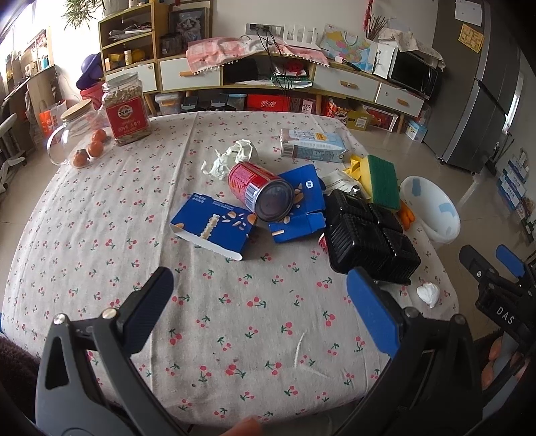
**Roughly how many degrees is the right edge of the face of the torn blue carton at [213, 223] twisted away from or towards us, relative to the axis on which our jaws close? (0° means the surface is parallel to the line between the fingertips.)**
5 degrees away from us.

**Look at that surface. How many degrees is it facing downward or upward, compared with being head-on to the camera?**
37 degrees upward.

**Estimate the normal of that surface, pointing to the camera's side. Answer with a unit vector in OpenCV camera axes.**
[0.13, -0.62, -0.78]

